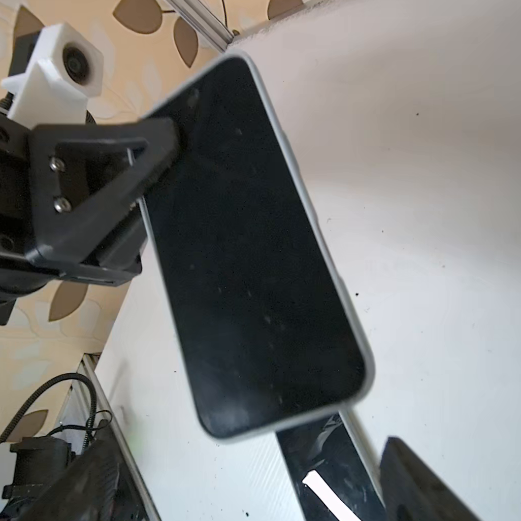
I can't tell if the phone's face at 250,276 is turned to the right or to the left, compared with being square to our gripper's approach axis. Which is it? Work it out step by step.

Normal (right, down, forward): (-0.35, -0.16, -0.92)
Fingers: (-0.05, -0.44, 0.90)
Result: Left.

